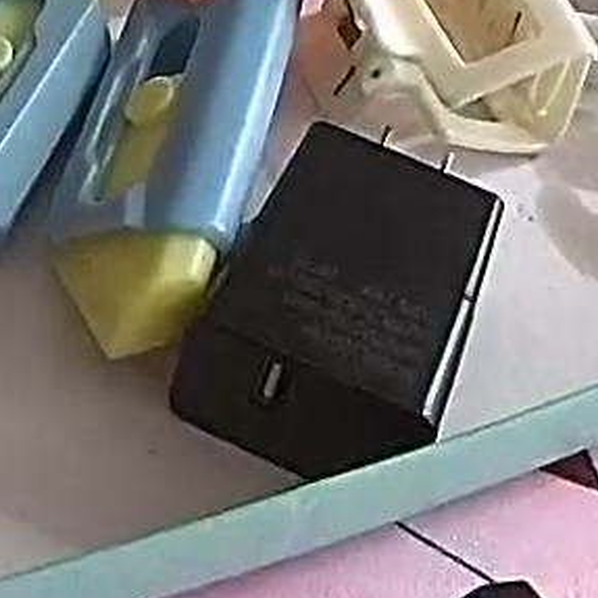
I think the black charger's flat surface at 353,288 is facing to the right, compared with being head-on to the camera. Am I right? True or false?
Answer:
true
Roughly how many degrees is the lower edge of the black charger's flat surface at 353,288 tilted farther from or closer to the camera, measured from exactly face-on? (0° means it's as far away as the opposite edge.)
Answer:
closer by 38°
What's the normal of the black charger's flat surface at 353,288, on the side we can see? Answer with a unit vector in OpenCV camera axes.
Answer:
(0.20, -0.60, -0.78)
